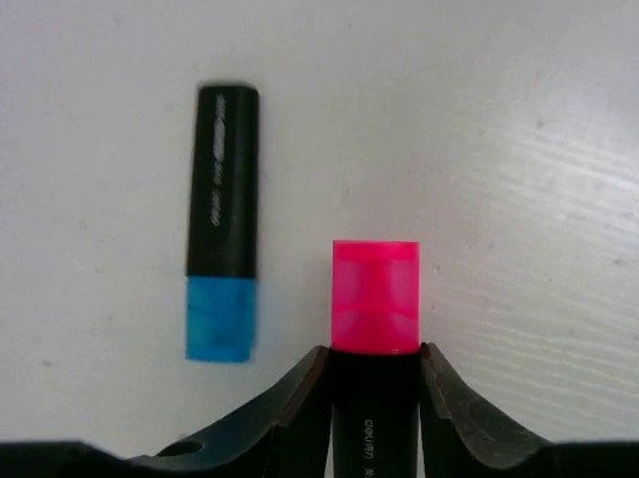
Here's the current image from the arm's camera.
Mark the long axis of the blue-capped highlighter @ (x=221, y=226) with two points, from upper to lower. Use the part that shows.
(x=226, y=83) and (x=217, y=361)

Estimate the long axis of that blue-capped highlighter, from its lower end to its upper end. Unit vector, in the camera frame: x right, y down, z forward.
x=0.04, y=-0.99, z=0.11

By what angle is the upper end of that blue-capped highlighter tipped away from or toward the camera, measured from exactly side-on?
Away by 8°.

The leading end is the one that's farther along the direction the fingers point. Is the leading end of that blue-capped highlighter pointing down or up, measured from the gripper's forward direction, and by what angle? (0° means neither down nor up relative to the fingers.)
Up by 40°.

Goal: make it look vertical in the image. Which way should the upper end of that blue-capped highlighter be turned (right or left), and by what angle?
Turn it left by 2°.

